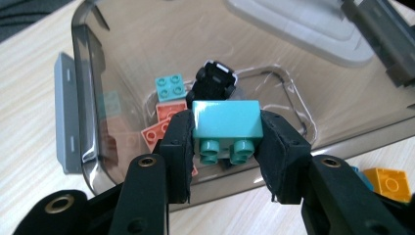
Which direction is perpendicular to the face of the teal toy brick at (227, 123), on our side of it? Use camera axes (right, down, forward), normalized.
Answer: [0.01, -0.50, -0.86]
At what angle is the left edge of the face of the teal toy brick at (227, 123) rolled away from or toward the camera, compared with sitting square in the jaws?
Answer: 0°
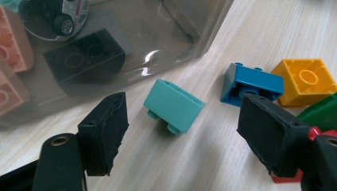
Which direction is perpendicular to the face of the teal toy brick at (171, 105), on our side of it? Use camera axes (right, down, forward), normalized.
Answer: [-0.08, -0.01, -1.00]
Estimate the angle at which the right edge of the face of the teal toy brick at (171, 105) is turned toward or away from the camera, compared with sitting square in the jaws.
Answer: toward by 5°
